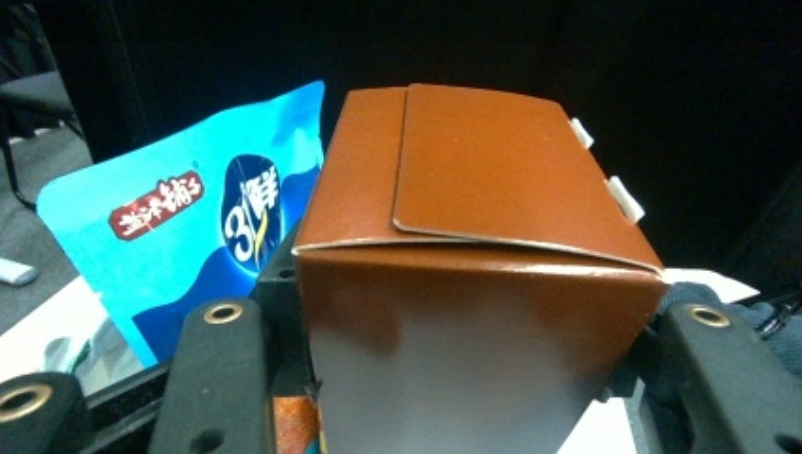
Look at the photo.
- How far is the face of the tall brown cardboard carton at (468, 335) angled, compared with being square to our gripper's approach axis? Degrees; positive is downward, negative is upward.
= 20
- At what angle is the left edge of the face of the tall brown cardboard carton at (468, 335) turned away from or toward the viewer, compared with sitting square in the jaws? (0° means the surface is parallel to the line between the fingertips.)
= 1° away
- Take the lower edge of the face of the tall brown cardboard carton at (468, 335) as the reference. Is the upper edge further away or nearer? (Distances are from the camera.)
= nearer
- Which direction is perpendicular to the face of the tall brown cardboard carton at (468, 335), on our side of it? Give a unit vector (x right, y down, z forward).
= [-0.02, 0.60, -0.80]
